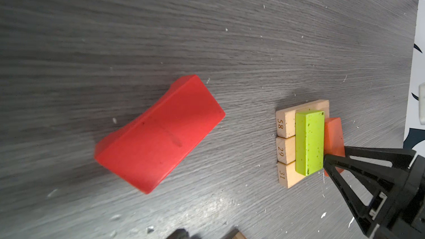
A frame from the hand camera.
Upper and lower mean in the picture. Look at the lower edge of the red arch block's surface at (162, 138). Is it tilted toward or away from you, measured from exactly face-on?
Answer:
away from me
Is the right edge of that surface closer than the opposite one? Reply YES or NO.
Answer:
NO
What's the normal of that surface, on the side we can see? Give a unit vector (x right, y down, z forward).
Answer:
[0.41, 0.10, -0.91]
